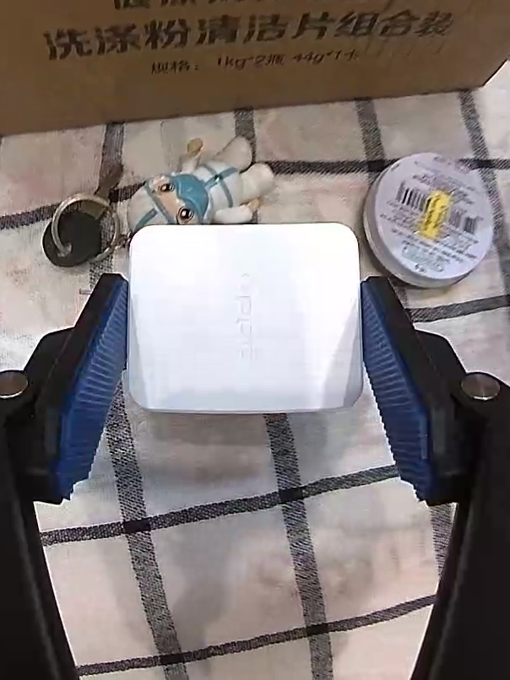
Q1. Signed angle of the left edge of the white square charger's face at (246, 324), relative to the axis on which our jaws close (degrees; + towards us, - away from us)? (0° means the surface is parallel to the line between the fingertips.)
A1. 0

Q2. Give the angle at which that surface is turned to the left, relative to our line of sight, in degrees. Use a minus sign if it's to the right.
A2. -1

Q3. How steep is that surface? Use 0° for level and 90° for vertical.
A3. 14 degrees

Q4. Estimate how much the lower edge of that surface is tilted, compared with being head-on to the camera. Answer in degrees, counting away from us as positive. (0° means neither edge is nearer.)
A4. 6

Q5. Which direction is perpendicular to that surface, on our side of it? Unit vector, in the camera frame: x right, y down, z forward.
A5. [0.03, 0.14, -0.99]

